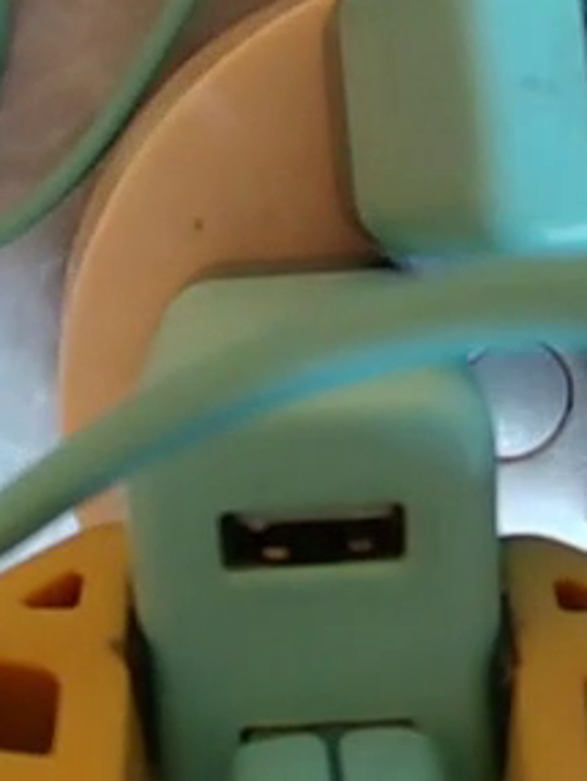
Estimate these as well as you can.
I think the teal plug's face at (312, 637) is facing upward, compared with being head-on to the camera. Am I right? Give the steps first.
Normal (right, down, forward): [0.01, 0.28, -0.96]
Result: no
